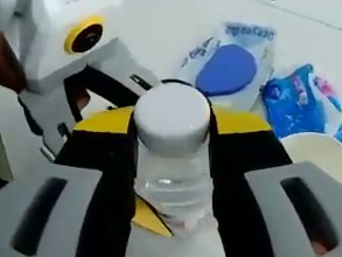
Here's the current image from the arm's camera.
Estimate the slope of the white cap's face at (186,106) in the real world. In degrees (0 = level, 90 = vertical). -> 19 degrees.
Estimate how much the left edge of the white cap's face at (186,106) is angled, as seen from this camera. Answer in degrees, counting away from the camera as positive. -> -3
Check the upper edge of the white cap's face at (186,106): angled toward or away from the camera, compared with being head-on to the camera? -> Away.
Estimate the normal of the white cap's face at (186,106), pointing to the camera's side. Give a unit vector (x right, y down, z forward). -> (0.00, -0.27, -0.96)
